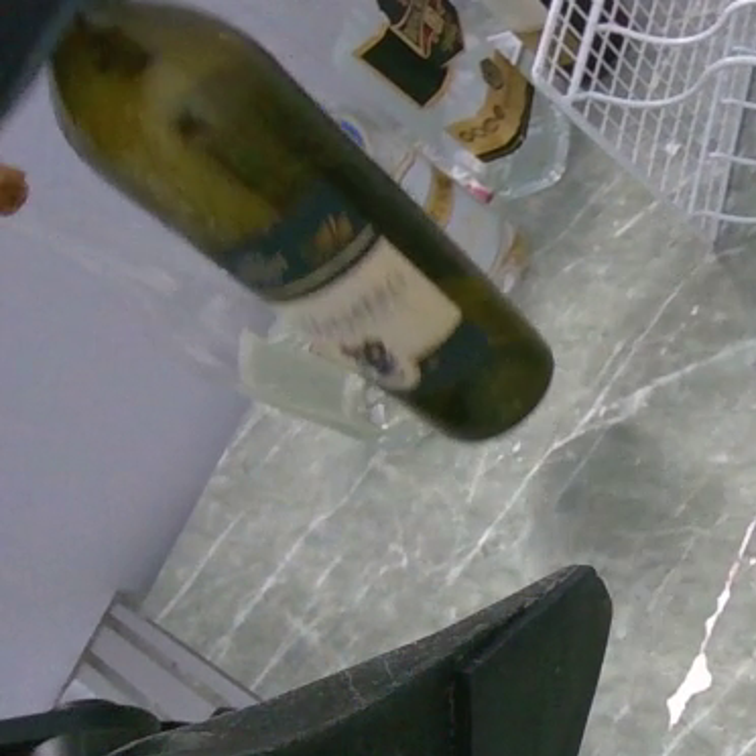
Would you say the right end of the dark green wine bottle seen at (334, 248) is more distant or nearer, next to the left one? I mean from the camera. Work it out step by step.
Ends: right (525, 417); left (71, 20)
Axis, left to right (right, down, forward): x=0.67, y=0.58, z=0.45
Result: More distant
